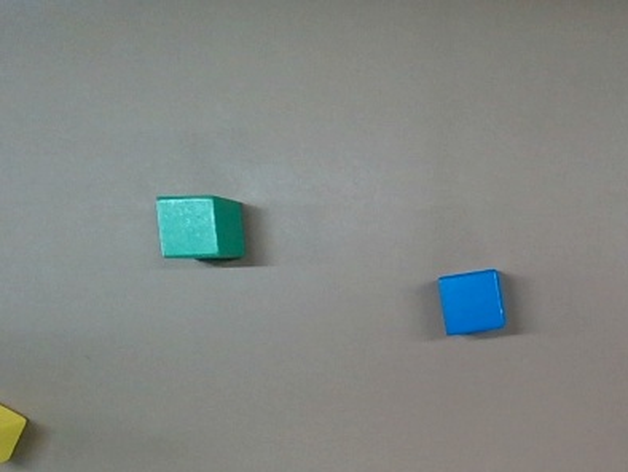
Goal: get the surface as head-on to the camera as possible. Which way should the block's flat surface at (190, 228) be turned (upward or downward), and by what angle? turn it 3° down
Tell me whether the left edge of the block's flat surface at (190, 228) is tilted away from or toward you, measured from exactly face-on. away
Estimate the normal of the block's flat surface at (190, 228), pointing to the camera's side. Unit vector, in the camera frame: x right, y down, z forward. (-0.31, -0.05, -0.95)
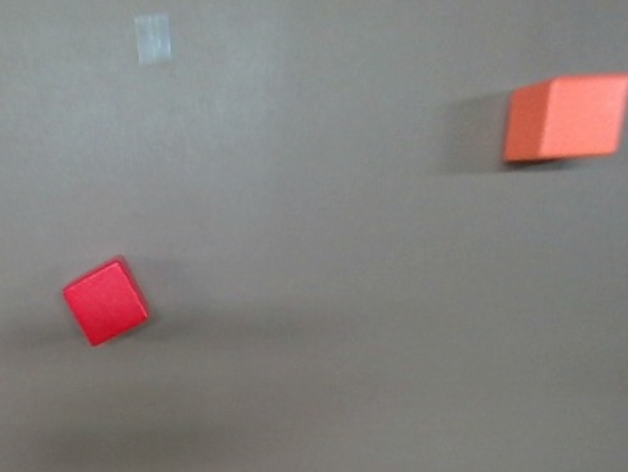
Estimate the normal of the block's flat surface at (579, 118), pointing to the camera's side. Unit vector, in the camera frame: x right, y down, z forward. (0.22, 0.08, -0.97)
